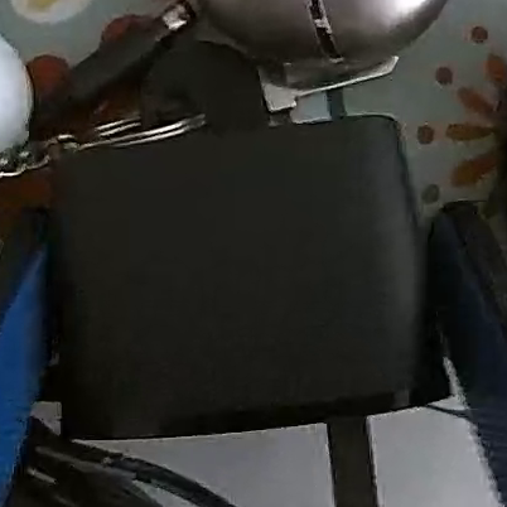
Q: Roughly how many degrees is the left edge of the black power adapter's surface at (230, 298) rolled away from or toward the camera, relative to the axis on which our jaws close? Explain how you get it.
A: Normal (right, down, forward): [-0.08, 0.02, -1.00]
Line between the fingertips: [1.00, 0.00, 0.01]
Result: 5 degrees away from the camera
